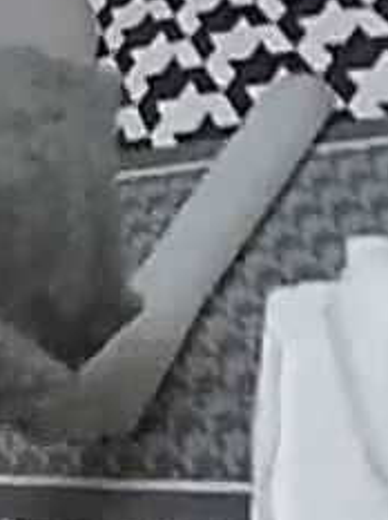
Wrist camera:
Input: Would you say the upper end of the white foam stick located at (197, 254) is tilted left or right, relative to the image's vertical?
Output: Right
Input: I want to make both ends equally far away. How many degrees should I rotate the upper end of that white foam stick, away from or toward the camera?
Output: Turn it toward the camera by 38 deg
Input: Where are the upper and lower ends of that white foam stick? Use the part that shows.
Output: (315, 77) and (90, 438)
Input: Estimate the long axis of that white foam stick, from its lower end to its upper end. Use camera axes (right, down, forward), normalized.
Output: (0.45, -0.65, 0.60)
